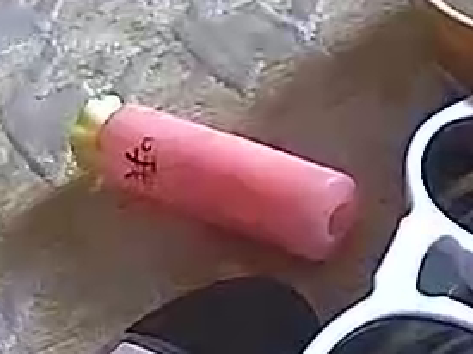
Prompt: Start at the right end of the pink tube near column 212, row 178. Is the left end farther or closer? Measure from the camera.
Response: Farther

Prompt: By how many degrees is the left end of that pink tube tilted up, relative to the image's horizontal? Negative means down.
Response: 19

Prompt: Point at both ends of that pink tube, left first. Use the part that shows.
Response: column 70, row 128 and column 354, row 227

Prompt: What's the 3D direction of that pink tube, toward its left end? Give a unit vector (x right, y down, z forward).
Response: [-0.81, -0.27, 0.53]

